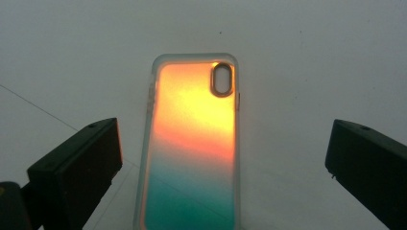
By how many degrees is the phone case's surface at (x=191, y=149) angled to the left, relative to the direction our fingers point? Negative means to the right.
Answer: 5
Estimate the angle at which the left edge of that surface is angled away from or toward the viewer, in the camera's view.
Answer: Away by 7 degrees.
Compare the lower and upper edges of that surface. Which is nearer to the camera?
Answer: Lower.
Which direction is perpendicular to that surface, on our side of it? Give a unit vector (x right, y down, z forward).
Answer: [-0.06, -0.30, -0.95]
